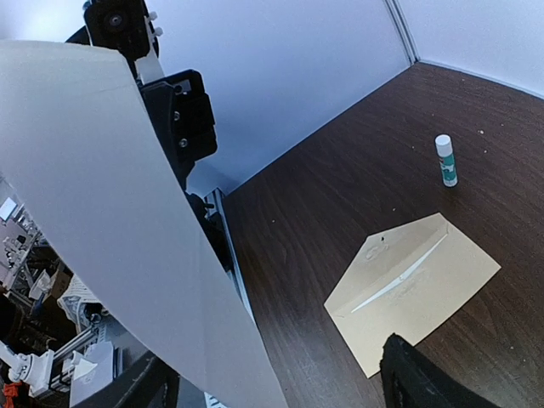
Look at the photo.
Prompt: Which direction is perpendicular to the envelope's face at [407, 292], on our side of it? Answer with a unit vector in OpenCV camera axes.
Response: [-0.51, -0.62, -0.60]

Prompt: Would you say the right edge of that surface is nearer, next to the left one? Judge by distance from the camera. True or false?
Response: true

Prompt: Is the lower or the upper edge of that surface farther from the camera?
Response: the upper edge

